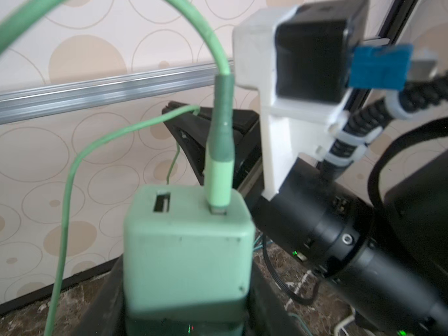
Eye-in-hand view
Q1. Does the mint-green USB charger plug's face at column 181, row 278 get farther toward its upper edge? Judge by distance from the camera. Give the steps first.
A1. Normal (right, down, forward): x=0.18, y=0.33, z=-0.93
Result: no

